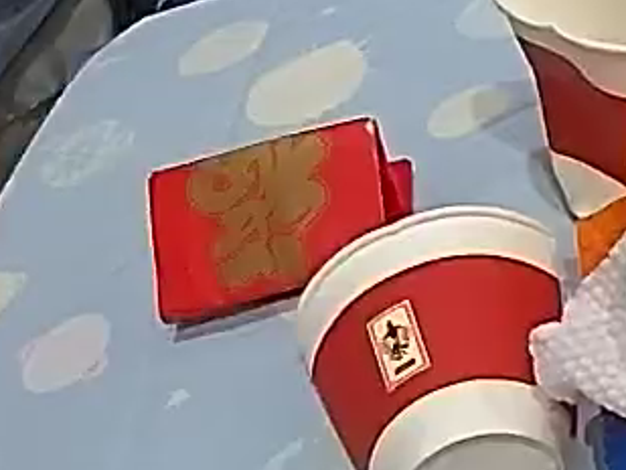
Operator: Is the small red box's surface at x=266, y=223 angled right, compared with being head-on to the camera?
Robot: No.
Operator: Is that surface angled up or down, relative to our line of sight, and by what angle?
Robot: Up by 6°.
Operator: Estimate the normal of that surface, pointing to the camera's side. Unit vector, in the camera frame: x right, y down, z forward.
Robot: x=-0.30, y=-0.09, z=-0.95
